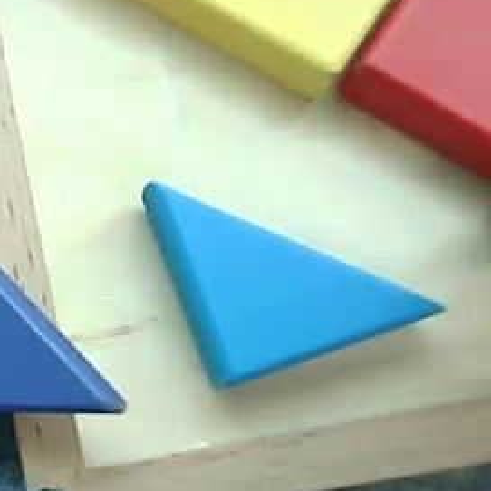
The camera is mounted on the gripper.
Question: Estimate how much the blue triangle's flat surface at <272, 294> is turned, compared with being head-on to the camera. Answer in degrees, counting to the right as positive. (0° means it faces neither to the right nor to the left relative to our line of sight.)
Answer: 18

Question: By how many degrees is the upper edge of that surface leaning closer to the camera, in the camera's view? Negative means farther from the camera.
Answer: -13

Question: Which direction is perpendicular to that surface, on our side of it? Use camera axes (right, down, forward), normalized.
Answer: [0.27, -0.27, -0.92]

